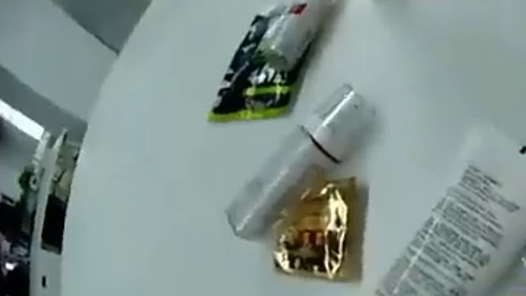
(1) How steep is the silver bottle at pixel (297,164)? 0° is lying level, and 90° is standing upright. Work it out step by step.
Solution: Ends: left (231,230); right (367,101)
Axis, right to left (right, down, forward): (-0.72, 0.68, 0.13)
Up: (-0.65, -0.40, -0.65)
Result: 7°
